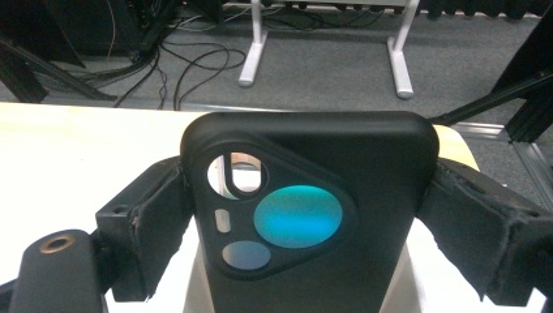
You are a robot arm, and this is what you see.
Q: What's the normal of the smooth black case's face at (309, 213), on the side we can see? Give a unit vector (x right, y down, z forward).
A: (0.01, 0.43, -0.90)
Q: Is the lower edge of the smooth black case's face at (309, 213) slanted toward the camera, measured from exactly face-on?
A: no
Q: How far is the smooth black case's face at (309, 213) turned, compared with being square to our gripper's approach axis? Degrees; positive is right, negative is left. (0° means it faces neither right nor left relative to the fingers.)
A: 1
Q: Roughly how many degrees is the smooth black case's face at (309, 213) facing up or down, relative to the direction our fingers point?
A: down by 7 degrees
